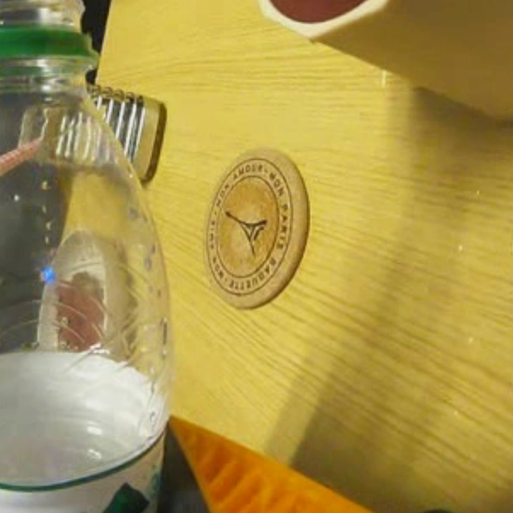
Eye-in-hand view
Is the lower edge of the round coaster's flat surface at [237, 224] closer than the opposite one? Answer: Yep
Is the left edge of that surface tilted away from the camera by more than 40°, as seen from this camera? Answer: Yep
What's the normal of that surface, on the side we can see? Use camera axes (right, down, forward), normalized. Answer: [-0.80, -0.16, -0.58]
